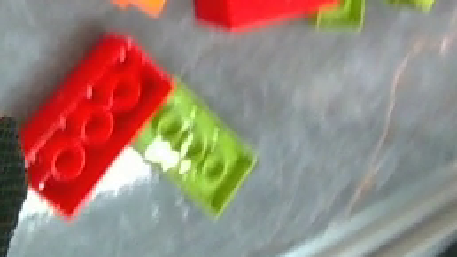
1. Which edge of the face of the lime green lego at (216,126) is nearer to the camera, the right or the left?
left
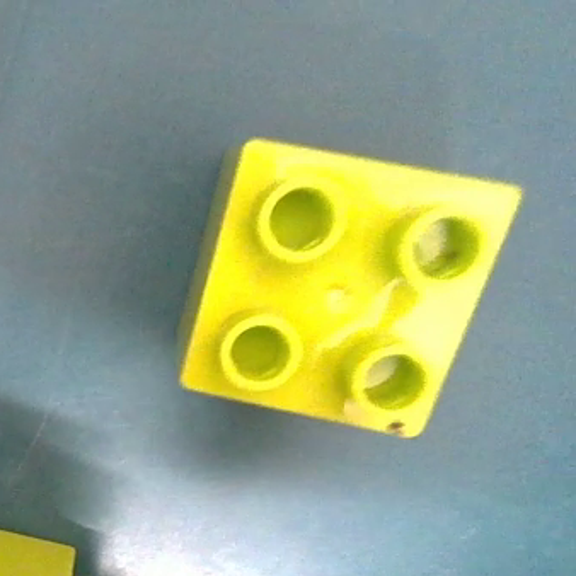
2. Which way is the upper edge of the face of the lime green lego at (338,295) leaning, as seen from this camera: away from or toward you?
toward
